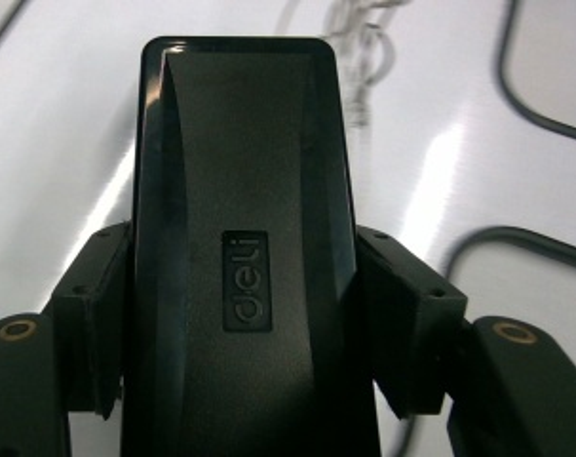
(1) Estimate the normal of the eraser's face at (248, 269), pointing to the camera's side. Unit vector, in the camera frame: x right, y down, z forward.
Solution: x=0.21, y=-0.30, z=-0.93
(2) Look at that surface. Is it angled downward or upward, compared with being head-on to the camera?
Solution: up
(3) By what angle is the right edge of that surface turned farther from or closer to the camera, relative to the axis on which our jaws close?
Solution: farther by 1 deg
